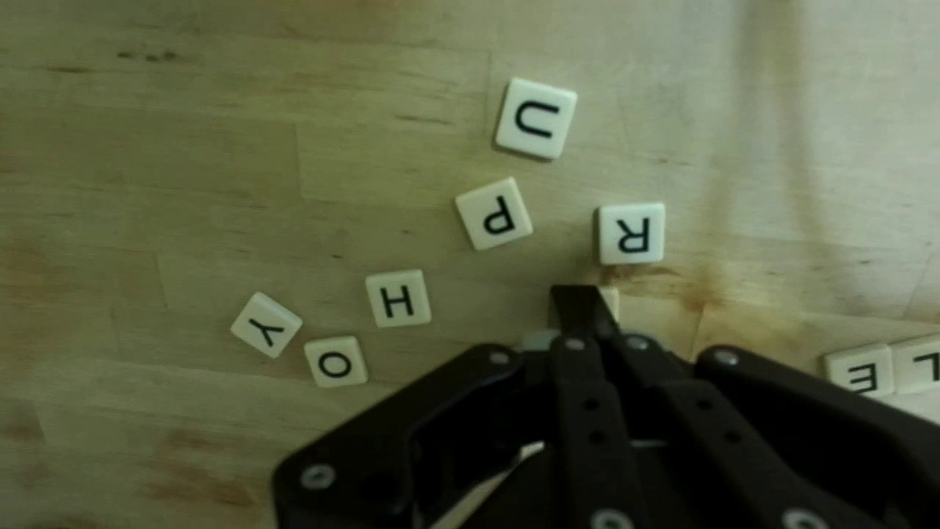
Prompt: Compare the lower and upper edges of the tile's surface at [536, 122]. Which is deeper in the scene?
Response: The lower edge

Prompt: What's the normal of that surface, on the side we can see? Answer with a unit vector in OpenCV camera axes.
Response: [-0.09, 0.42, -0.90]

